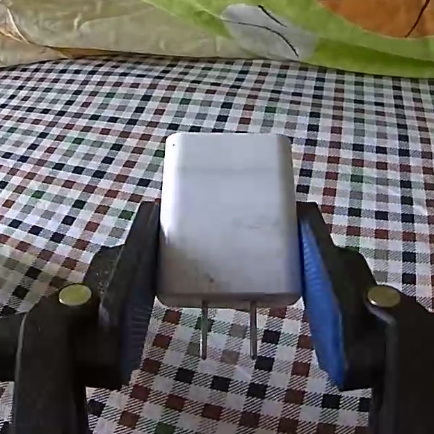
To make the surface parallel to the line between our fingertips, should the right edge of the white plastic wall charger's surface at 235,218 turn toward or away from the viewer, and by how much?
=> turn it 1° away from the viewer
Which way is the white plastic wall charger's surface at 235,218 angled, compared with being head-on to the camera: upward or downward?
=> upward
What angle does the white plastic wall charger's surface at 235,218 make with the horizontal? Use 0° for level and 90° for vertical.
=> 21°
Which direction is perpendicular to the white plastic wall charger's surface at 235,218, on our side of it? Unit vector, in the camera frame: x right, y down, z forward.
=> (-0.03, -0.32, -0.95)
